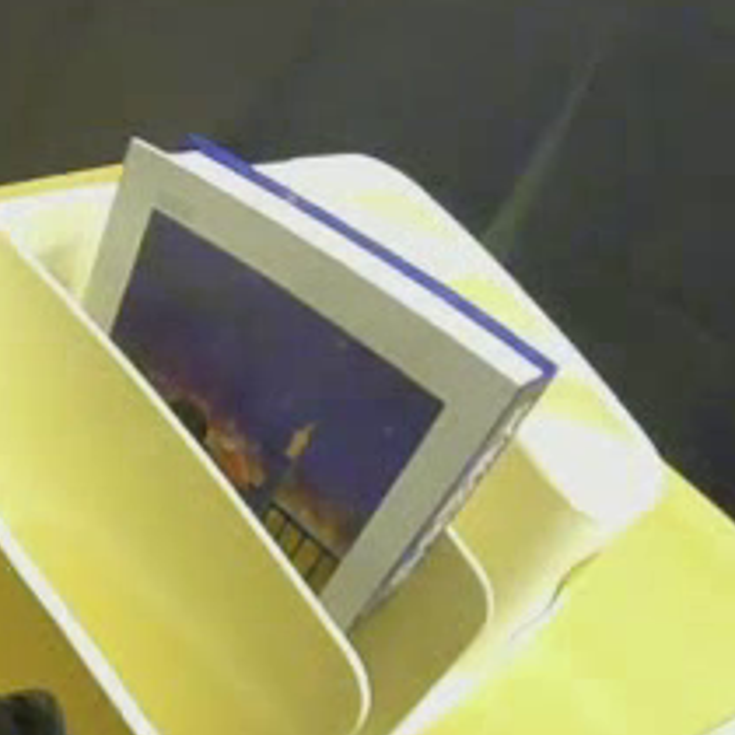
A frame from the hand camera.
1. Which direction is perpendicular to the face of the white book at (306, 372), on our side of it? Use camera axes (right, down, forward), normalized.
x=-0.50, y=0.19, z=-0.84
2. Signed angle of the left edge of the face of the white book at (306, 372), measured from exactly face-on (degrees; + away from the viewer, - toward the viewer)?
34
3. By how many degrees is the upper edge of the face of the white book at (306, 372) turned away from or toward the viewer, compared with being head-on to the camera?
toward by 14°
